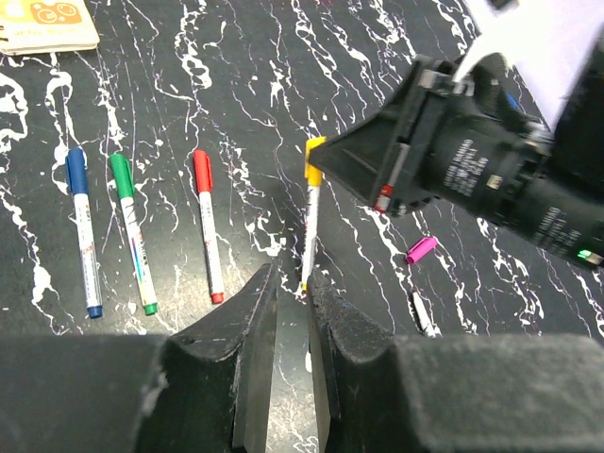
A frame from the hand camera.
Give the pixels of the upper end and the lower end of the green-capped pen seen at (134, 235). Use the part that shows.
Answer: (117, 153) and (152, 314)
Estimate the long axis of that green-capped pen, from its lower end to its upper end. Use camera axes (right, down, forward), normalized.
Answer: [-0.30, -0.93, 0.21]
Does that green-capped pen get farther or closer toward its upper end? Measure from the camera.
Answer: farther
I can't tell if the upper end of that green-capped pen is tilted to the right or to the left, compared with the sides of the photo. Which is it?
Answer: to the left
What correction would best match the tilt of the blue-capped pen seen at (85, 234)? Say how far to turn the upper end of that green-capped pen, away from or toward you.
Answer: turn it 1° toward me
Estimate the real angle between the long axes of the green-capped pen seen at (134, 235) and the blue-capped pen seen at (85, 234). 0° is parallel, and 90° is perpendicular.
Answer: 3°
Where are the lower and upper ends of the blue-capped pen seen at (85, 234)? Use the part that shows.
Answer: (96, 317) and (73, 148)
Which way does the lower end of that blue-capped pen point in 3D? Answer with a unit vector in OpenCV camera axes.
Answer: [0.26, 0.94, -0.22]
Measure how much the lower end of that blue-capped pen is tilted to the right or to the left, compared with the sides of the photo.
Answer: 8° to the right
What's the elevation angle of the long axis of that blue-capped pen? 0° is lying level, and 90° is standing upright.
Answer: 1°
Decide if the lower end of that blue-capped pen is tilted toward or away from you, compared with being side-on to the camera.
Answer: toward me
